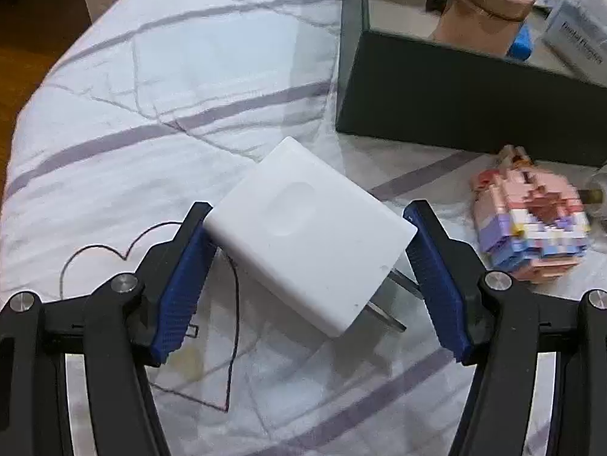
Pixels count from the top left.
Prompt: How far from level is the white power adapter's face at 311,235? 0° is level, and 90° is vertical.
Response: 6 degrees.

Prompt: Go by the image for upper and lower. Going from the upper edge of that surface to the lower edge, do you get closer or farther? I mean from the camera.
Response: Closer.

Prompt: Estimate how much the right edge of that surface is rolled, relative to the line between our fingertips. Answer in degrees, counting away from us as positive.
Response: 3

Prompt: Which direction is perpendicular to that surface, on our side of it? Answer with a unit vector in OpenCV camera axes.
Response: (0.06, -0.31, -0.95)

